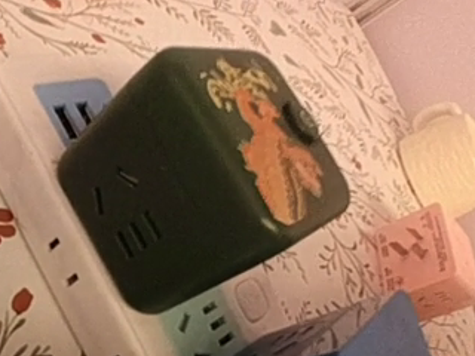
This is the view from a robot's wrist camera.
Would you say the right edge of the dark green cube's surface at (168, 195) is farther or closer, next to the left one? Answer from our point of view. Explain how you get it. Normal (right, down, forward): (-0.50, 0.19, -0.84)
Result: Closer
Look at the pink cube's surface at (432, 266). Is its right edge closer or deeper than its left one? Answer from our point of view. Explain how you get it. Normal (right, down, forward): (-0.70, -0.40, -0.59)
Result: Closer
